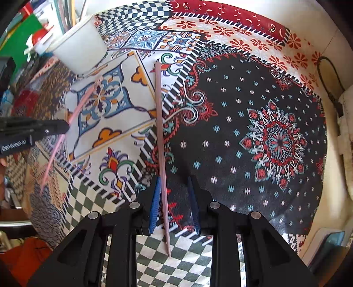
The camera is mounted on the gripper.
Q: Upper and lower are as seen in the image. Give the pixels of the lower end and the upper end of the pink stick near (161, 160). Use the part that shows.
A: (169, 257) and (157, 61)
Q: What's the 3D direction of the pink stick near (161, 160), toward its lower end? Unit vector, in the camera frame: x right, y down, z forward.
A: (0.08, 0.96, -0.26)
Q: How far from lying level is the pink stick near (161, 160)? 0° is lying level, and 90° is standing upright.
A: 0°
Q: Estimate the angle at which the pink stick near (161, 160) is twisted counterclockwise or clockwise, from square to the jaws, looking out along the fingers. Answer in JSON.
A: {"direction": "CCW", "degrees": 5}
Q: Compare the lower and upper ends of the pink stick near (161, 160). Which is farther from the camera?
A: the upper end
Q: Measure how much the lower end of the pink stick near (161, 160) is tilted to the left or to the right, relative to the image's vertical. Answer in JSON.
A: {"direction": "right", "degrees": 4}
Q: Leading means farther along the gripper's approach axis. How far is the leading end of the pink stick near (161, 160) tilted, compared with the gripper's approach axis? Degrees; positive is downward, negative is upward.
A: -61
